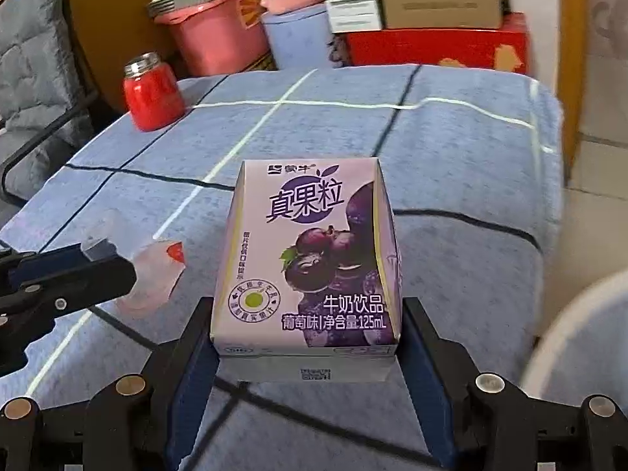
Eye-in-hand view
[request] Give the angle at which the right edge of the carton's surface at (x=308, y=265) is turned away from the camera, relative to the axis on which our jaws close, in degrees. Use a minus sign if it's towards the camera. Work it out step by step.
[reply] Normal (right, down, forward): x=-0.04, y=-0.58, z=-0.81
Line between the fingertips: x=1.00, y=0.00, z=0.03
Result: -4
